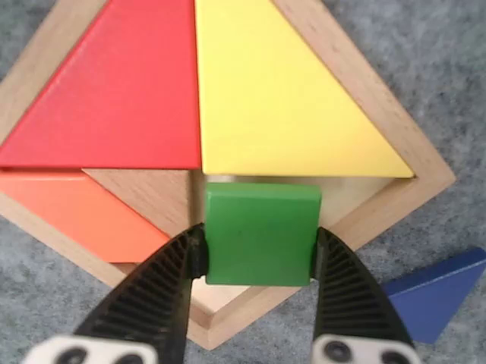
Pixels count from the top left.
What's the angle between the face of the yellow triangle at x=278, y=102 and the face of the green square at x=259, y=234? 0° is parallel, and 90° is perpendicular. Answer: 6 degrees
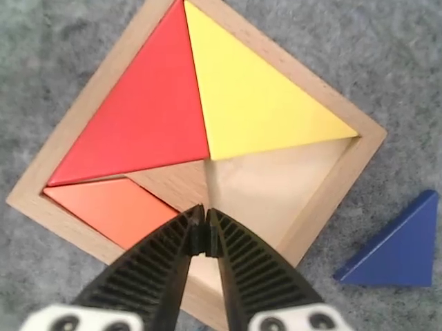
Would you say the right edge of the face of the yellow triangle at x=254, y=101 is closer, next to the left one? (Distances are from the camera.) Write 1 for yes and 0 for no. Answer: 0
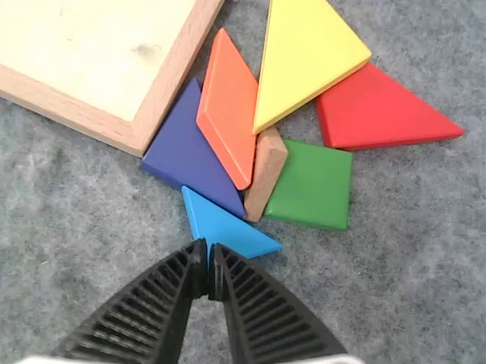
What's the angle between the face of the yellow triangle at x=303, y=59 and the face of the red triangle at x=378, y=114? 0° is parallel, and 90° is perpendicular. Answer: 4 degrees
